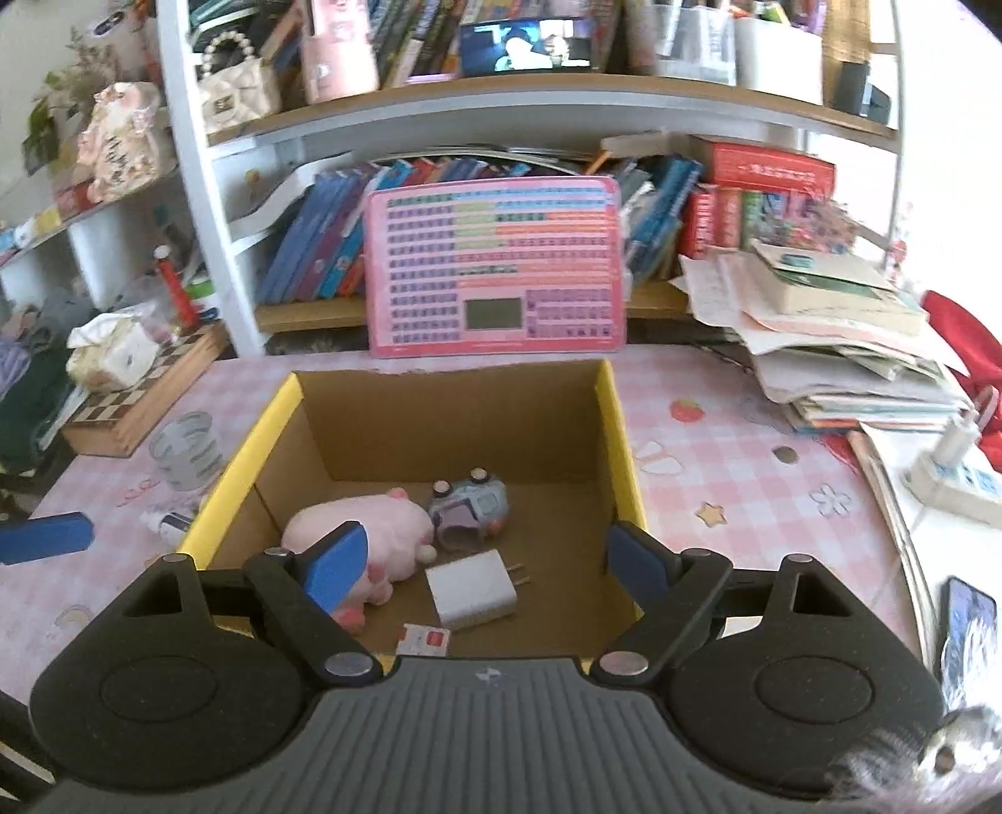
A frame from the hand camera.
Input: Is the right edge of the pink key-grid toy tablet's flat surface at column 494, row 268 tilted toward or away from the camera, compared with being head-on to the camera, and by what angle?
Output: toward the camera by 5°
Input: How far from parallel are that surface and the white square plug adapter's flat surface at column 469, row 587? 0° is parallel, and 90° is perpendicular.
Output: 62°
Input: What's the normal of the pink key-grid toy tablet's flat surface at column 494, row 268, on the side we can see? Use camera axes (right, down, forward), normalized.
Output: [-0.07, 0.21, -0.97]
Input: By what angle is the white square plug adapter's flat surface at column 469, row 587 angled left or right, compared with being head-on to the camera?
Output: left by 7°
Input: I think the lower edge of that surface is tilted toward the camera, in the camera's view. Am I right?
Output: yes
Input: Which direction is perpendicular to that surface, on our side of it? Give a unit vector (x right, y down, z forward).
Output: [-0.06, -0.76, -0.65]
